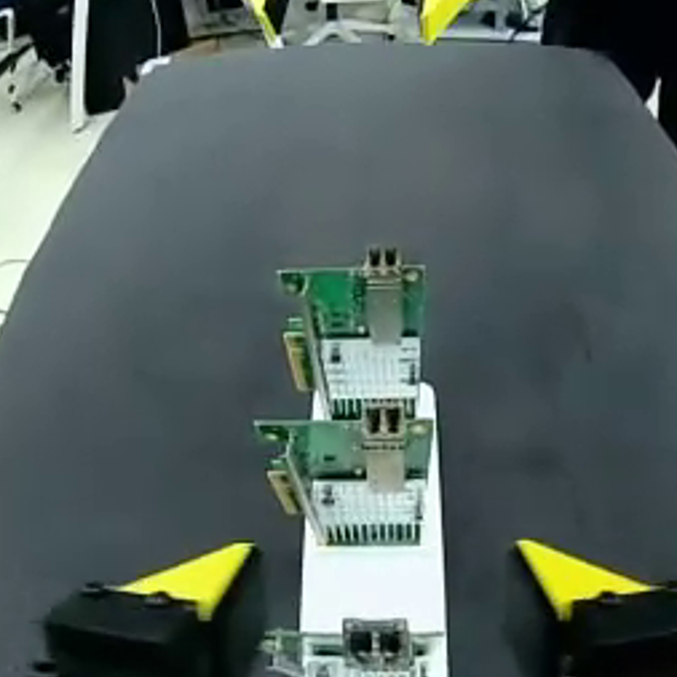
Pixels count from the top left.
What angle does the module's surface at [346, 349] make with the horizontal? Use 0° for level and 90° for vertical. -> 87 degrees
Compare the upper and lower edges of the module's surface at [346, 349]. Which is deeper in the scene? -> lower
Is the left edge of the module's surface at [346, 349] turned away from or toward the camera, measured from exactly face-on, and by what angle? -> 6 degrees away
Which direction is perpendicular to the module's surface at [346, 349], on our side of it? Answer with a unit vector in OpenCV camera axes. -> [-0.07, 0.76, -0.65]
